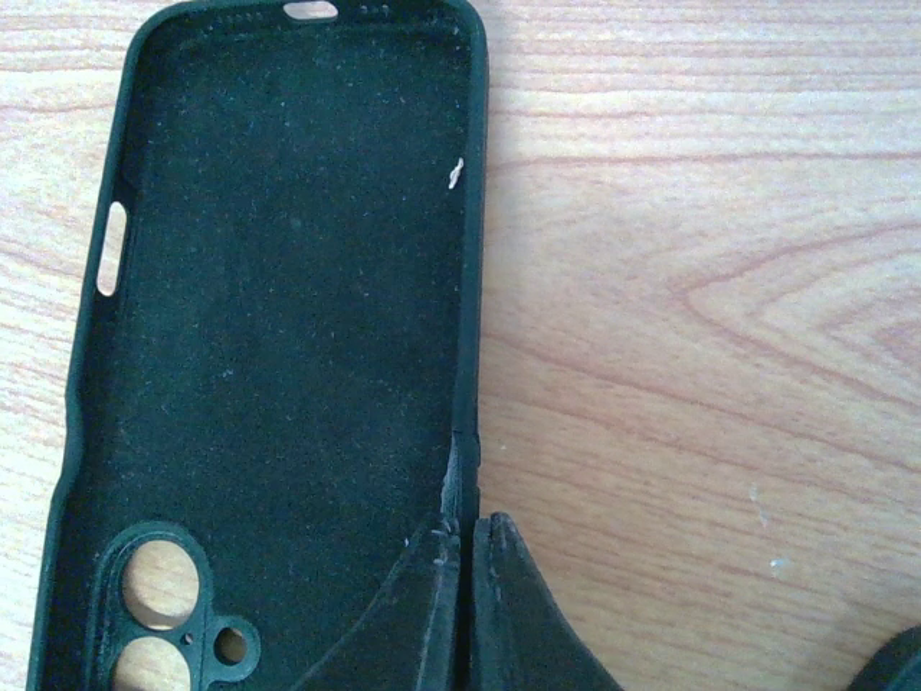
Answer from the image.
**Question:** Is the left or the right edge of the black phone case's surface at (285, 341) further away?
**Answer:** The left edge.

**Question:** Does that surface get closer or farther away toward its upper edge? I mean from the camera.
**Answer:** Farther away.

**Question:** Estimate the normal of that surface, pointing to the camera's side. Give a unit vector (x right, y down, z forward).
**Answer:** (-0.13, -0.16, -0.98)

